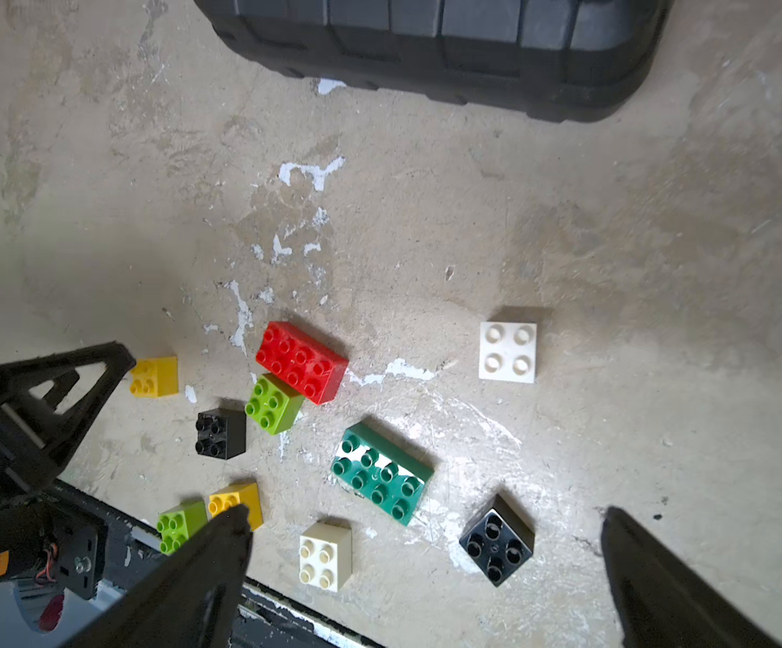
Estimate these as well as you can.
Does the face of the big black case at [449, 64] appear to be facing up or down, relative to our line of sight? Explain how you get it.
Normal (right, down, forward): x=-0.39, y=0.92, z=-0.09
Result: Down
